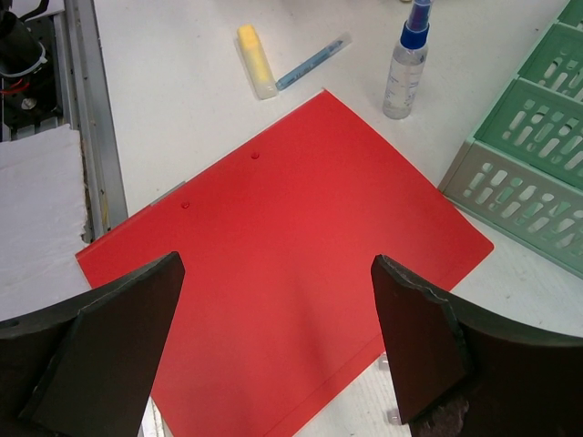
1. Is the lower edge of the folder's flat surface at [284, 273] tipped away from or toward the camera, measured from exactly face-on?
toward
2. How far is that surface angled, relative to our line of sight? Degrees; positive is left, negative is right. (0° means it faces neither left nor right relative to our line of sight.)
4
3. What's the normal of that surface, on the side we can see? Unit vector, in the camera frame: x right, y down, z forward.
[-0.04, -0.39, -0.92]
